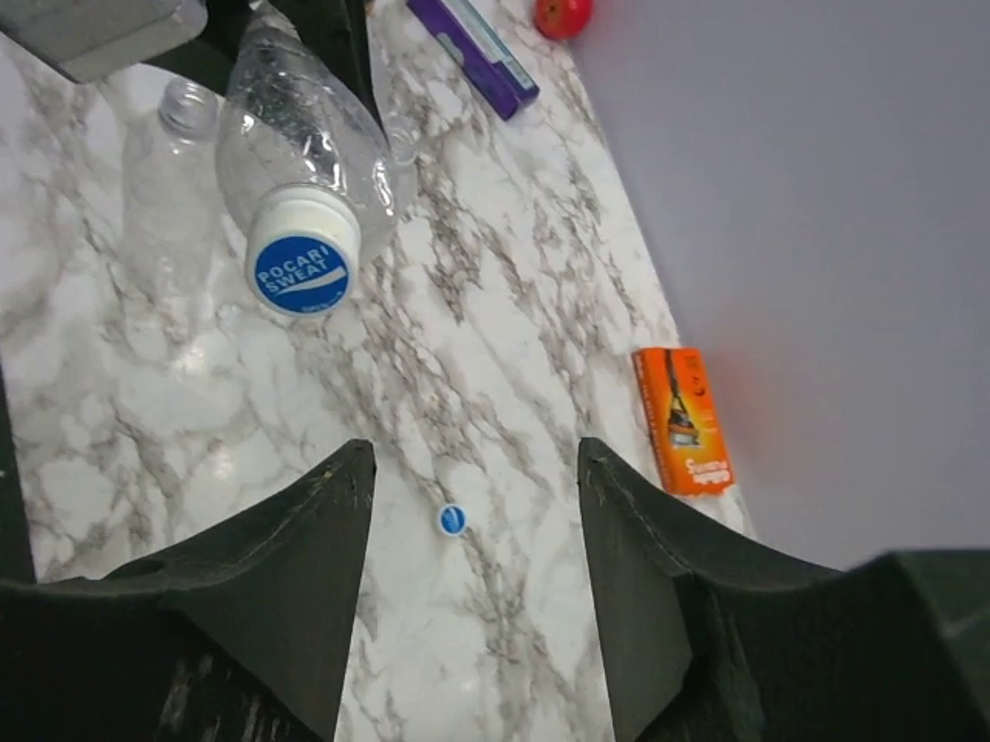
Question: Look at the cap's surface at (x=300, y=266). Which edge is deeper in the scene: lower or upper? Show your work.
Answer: Normal (right, down, forward): [0.21, 0.65, -0.73]
Result: Lower.

